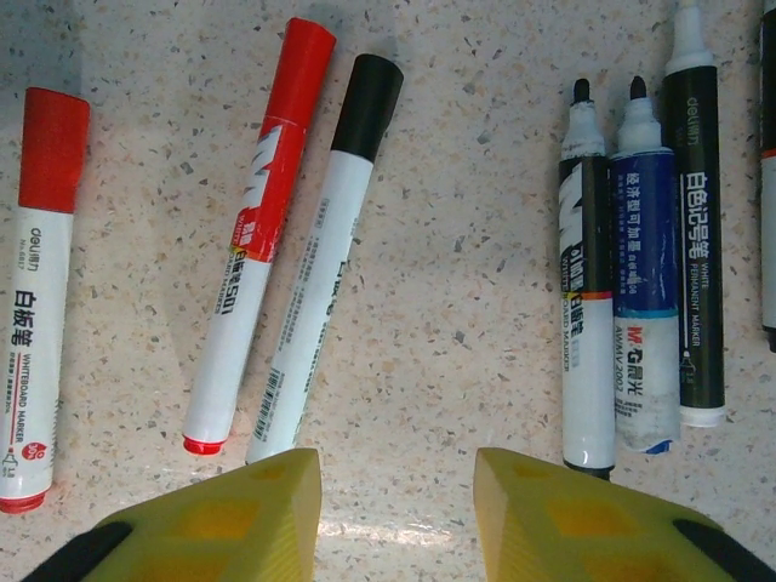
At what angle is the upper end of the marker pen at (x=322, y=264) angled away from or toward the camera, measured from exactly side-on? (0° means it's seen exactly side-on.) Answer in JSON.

{"direction": "toward", "degrees": 4}

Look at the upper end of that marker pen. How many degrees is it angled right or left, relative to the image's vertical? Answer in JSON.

{"direction": "right", "degrees": 16}

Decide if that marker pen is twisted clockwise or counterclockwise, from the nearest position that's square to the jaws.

Clockwise.

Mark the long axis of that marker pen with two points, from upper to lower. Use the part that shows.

(x=382, y=58) and (x=264, y=466)

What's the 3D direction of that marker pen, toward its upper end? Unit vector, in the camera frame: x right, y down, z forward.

[0.29, -0.95, -0.08]

